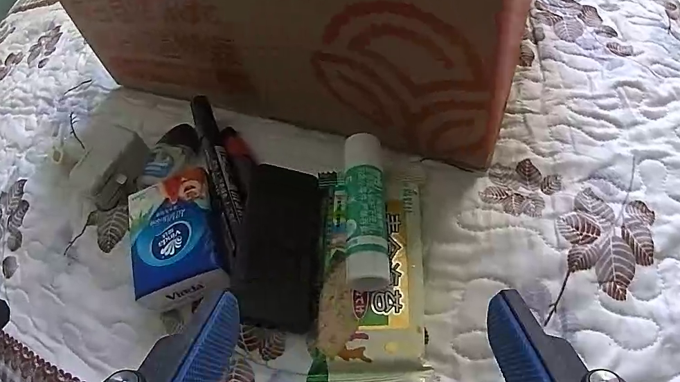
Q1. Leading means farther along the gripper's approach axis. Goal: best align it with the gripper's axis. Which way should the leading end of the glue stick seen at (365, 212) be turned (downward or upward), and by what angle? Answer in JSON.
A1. {"turn": "down", "degrees": 43}

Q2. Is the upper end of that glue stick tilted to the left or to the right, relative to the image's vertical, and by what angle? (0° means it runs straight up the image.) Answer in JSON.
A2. {"direction": "left", "degrees": 3}

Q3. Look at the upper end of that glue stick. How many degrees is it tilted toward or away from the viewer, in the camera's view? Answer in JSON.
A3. {"direction": "away", "degrees": 29}

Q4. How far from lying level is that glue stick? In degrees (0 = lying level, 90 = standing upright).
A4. 2 deg

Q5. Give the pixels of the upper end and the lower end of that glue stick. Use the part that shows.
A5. (361, 133) and (368, 290)

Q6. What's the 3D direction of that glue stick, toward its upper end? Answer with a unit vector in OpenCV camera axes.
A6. x=-0.01, y=-0.86, z=0.52

